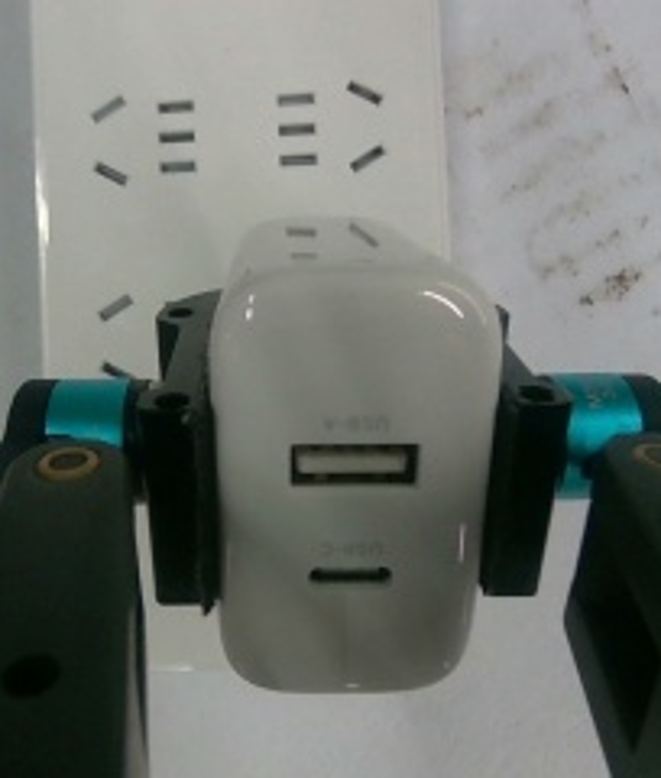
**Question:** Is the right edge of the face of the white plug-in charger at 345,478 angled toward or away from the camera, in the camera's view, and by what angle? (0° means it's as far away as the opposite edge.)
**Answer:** away from the camera by 6°

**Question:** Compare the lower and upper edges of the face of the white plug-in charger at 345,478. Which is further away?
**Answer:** the lower edge

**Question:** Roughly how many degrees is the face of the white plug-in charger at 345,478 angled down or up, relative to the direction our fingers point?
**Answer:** down by 1°

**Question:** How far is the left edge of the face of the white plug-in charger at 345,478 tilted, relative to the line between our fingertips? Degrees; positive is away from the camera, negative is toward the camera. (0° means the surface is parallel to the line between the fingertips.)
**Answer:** 1

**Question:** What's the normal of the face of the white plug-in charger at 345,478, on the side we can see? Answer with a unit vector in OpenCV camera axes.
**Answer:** (0.07, 0.33, -0.94)

